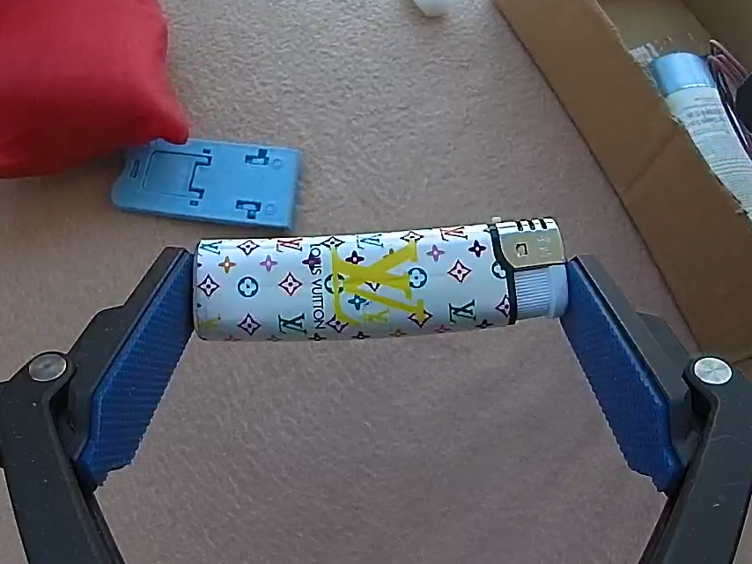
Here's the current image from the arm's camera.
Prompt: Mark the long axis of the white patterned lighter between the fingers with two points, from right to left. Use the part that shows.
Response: (565, 265) and (191, 294)

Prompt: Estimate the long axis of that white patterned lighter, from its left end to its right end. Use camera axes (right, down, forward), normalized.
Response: [1.00, -0.08, 0.00]

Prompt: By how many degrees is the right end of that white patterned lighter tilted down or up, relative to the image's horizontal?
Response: Up by 4°

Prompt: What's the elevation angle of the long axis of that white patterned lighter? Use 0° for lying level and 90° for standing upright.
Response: 10°

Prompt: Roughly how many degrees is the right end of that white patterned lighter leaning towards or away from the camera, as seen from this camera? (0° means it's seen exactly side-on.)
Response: 0°

